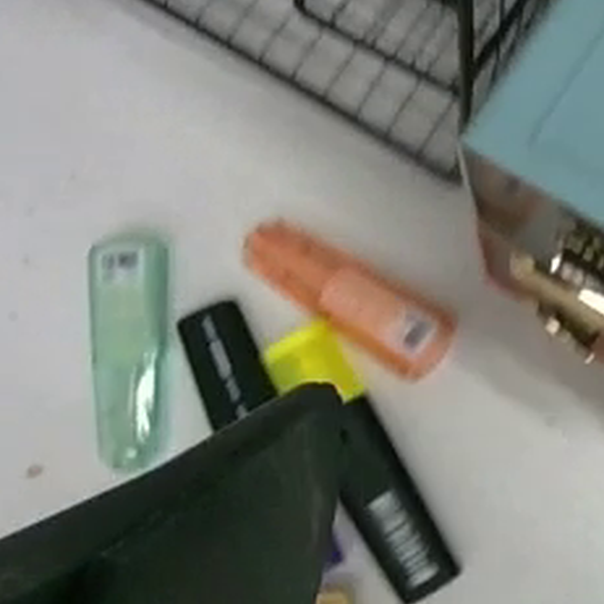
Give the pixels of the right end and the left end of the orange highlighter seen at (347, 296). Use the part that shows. (441, 357) and (250, 233)
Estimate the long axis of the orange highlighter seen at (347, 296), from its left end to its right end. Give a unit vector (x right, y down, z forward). [0.77, 0.52, -0.37]
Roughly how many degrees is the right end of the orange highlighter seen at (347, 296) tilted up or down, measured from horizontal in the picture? 33° down
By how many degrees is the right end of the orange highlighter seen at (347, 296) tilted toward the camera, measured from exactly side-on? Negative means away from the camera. 20
